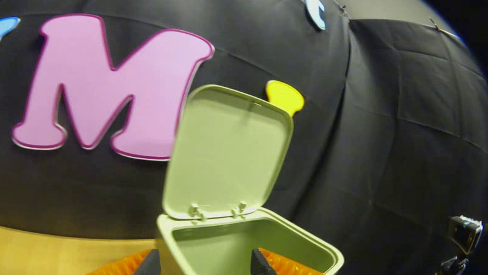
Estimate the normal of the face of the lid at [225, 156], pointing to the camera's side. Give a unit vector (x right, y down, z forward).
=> [0.59, 0.15, -0.79]
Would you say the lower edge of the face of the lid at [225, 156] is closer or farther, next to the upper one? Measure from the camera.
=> farther
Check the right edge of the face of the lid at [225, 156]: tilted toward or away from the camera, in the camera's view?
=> away from the camera
